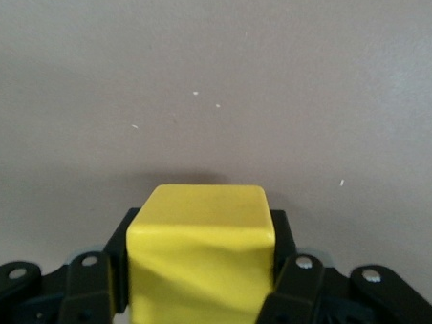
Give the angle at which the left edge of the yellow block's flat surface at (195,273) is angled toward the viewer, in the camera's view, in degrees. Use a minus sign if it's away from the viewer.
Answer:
-5
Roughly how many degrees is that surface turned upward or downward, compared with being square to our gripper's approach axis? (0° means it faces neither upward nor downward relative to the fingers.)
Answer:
upward by 3 deg
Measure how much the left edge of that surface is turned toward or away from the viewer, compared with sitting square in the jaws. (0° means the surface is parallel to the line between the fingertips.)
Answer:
0 deg
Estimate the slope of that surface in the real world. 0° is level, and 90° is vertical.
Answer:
3 deg
